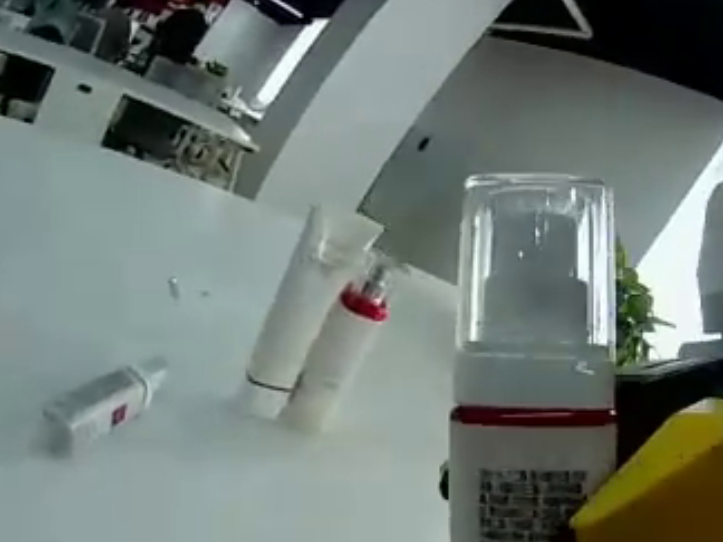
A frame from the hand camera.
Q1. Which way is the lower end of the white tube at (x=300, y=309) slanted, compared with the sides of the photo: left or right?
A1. Left

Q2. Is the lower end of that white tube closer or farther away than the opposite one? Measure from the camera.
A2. Farther away

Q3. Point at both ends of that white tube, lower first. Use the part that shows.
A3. (x=254, y=412) and (x=354, y=210)

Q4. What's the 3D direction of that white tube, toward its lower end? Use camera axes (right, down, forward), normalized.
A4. (-0.48, 0.86, 0.18)

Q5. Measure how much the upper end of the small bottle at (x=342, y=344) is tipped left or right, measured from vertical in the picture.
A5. Right by 28°

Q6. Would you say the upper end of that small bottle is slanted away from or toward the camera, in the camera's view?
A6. Toward the camera

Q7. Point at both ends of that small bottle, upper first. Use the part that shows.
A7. (x=388, y=259) and (x=299, y=430)

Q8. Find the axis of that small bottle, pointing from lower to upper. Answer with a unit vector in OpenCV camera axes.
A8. (0.48, -0.86, -0.16)

